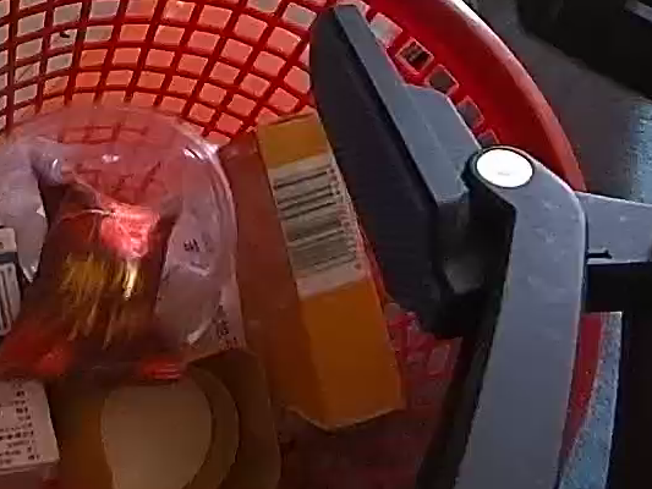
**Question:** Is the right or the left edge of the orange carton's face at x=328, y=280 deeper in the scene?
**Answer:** the right edge

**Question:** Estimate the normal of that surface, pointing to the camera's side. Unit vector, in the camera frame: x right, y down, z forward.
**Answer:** (0.32, -0.02, -0.95)

